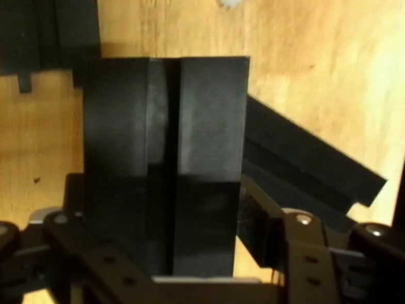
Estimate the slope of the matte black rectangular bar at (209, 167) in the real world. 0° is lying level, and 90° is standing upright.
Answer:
3°
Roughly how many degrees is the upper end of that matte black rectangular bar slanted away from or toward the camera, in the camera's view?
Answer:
toward the camera by 14°
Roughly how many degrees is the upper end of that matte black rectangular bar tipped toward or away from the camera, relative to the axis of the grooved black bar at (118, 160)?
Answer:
0°
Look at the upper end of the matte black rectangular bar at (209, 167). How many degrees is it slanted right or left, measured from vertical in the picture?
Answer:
right by 6°
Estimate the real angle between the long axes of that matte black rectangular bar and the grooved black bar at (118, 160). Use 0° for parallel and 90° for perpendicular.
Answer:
2°
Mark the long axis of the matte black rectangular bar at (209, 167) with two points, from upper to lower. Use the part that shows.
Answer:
(220, 57) and (199, 279)
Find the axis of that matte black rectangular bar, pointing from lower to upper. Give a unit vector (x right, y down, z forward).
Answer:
[0.09, -0.98, -0.18]
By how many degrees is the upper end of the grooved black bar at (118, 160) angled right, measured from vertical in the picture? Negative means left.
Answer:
1
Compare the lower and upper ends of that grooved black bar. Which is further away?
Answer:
the lower end
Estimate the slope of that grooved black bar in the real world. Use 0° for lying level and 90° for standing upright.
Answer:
4°
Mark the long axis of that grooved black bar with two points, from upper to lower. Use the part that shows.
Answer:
(119, 59) and (116, 263)
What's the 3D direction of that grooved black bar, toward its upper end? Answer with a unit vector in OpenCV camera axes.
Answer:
[0.05, -0.98, -0.18]
